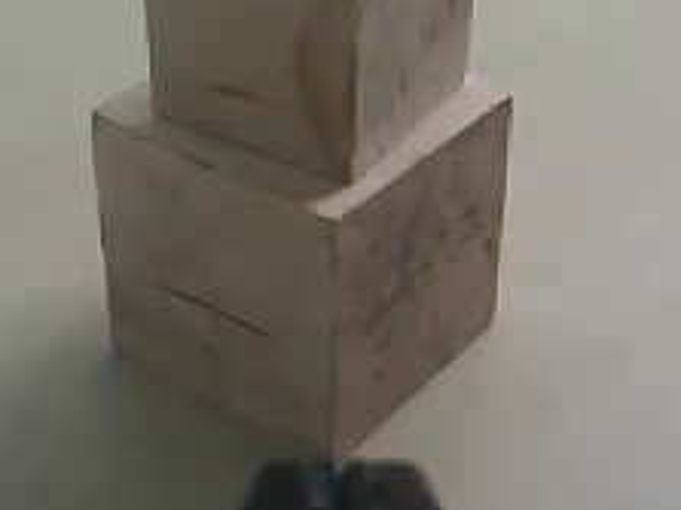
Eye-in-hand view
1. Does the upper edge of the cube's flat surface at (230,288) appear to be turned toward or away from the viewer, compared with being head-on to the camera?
Toward.
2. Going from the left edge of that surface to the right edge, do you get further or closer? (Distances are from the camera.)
Closer.
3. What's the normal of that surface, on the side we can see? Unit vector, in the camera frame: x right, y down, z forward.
(-0.61, 0.44, -0.65)
